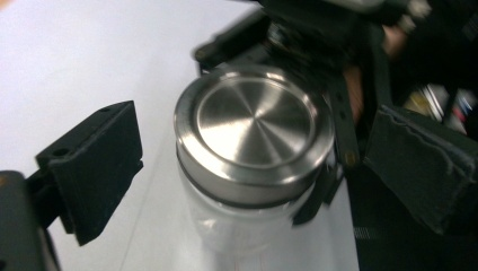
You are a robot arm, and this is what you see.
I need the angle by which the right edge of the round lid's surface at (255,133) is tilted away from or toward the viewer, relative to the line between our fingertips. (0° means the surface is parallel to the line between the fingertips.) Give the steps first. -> Normal (right, down, forward): x=0.08, y=-0.55, z=-0.83
Line between the fingertips: x=1.00, y=0.00, z=0.00
Result: 5° away
